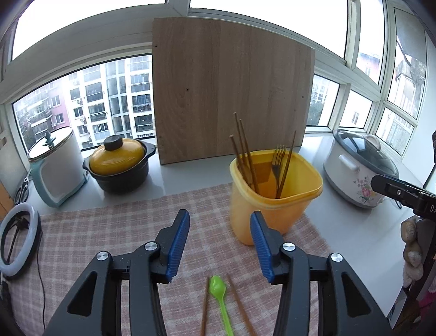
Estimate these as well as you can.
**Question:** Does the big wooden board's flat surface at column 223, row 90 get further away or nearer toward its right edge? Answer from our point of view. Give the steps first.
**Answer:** Normal (right, down, forward): x=0.35, y=0.49, z=-0.80
Result: Further away

